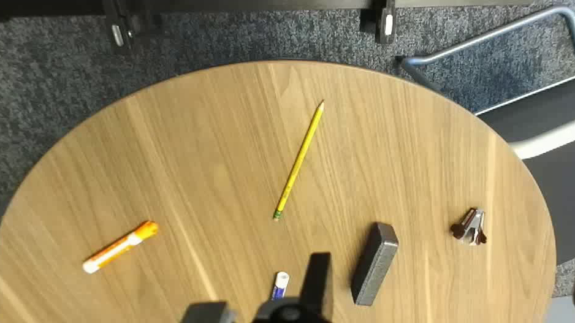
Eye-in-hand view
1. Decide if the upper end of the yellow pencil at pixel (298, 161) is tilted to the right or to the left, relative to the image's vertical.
right
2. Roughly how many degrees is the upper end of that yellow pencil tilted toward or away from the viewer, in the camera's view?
toward by 21 degrees
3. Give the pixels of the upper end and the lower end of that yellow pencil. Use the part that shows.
(323, 101) and (274, 220)
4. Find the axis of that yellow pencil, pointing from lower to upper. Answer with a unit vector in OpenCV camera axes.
x=0.35, y=-0.86, z=-0.37
